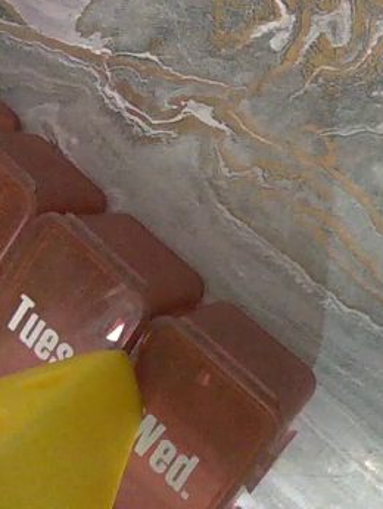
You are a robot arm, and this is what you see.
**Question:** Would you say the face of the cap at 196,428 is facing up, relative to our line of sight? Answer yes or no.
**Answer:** no

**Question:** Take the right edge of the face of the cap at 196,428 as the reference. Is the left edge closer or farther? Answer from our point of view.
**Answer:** farther

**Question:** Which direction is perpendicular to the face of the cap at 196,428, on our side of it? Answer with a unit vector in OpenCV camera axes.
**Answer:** (-0.48, 0.15, -0.87)

